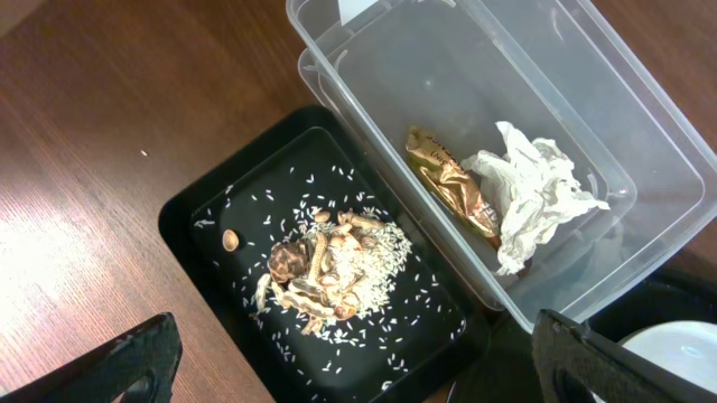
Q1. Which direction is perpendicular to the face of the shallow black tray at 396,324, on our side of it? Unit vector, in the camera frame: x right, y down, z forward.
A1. (0.00, -0.07, -1.00)

